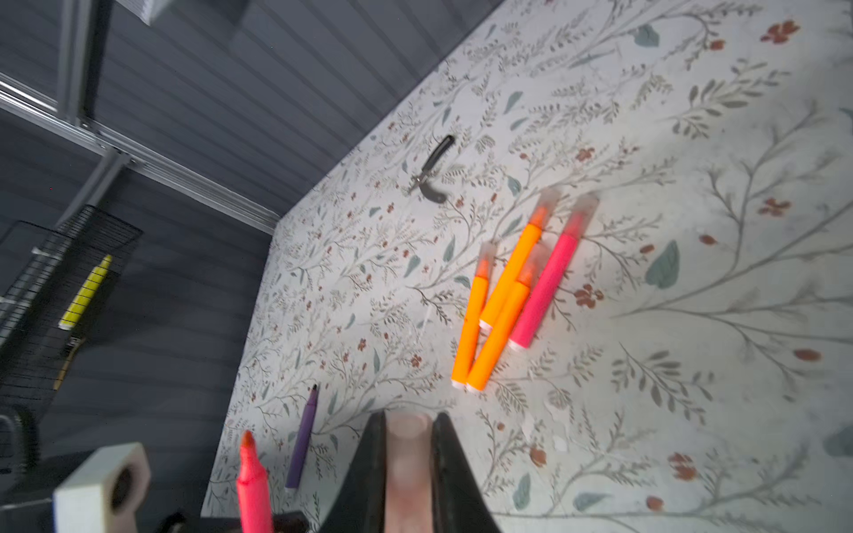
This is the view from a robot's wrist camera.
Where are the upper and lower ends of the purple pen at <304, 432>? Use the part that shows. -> <316, 384> and <290, 488>
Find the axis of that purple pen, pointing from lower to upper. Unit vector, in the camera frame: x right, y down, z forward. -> (0.14, -0.92, 0.38)
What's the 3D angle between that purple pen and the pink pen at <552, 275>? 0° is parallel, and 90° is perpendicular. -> 28 degrees
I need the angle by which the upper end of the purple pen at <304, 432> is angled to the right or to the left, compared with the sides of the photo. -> right by 14 degrees
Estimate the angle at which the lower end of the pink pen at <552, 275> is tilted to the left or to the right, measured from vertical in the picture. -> left by 27 degrees
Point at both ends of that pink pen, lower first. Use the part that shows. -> <514, 350> and <593, 194>
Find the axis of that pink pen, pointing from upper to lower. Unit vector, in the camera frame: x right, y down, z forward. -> (-0.48, 0.87, -0.04)
